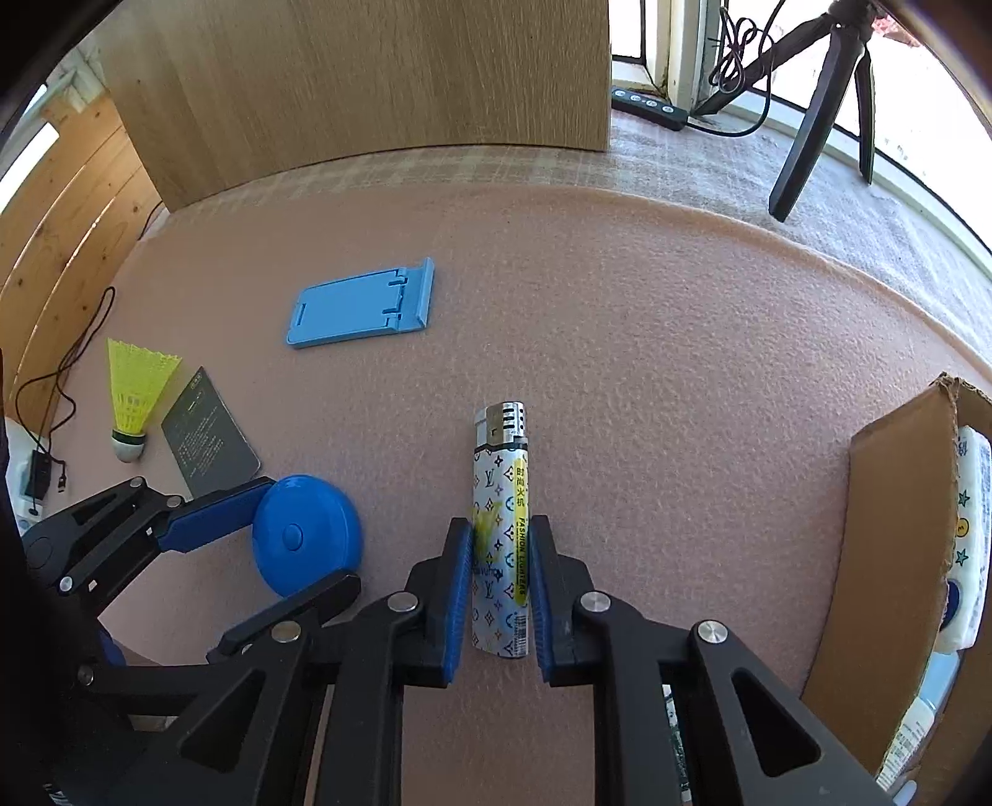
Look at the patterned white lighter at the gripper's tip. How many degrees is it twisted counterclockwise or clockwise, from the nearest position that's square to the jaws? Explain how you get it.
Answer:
Ends: upper x=500, y=402; lower x=500, y=658
Axis, lower to upper (right, down, forward): (0.00, -0.94, 0.35)
Fingers: (0.00, -0.19, 0.98)
Result: 0°
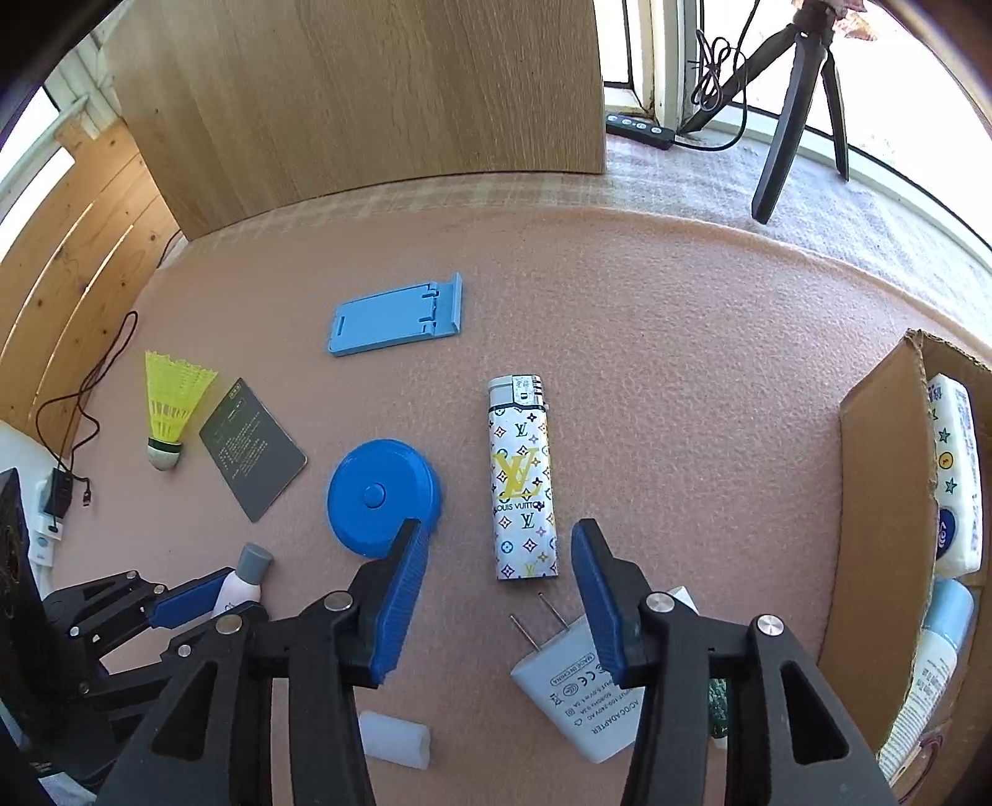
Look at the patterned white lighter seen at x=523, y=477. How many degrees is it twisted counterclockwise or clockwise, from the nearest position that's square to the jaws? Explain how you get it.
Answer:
Ends: upper x=512, y=375; lower x=533, y=579
Axis, lower to upper (right, down, forward): (-0.07, -0.89, 0.45)
Fingers: (0.00, -0.19, 0.98)
Result: Counterclockwise by 6°
